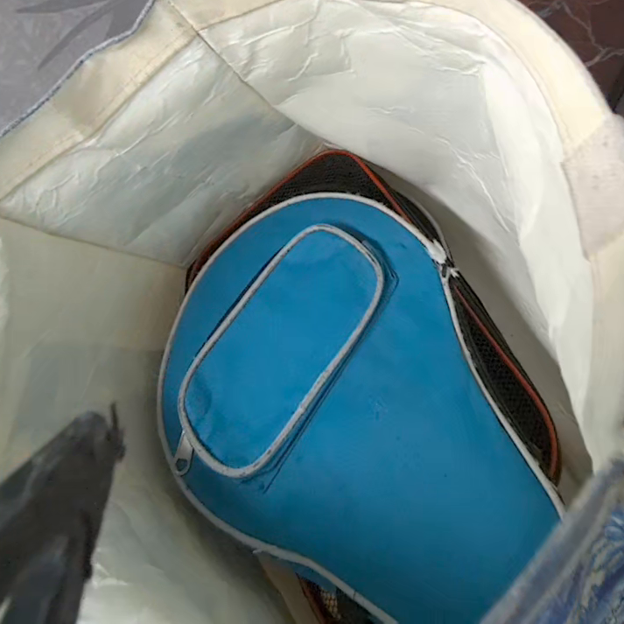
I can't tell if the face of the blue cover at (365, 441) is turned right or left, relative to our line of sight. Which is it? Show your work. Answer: Normal (right, down, forward): (-0.40, -0.25, -0.88)
Result: Left
